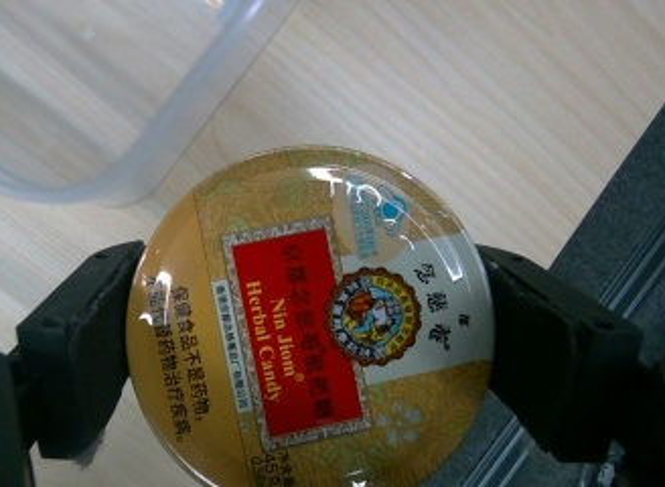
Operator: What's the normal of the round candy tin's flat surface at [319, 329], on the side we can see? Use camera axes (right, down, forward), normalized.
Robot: [0.20, -0.07, -0.98]
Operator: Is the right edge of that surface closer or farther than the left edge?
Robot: Farther.
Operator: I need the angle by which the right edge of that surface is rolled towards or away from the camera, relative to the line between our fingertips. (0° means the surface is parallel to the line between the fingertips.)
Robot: Away by 2°.
